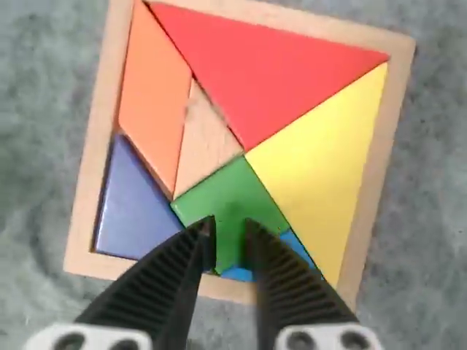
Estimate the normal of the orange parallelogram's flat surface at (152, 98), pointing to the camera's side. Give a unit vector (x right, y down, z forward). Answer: x=0.01, y=0.07, z=-1.00
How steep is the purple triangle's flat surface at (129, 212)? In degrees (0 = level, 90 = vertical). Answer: 1°
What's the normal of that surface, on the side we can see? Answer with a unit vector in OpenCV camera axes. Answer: x=0.02, y=0.04, z=-1.00
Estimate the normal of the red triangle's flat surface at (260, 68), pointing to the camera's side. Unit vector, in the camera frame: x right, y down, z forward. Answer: x=0.01, y=0.05, z=-1.00
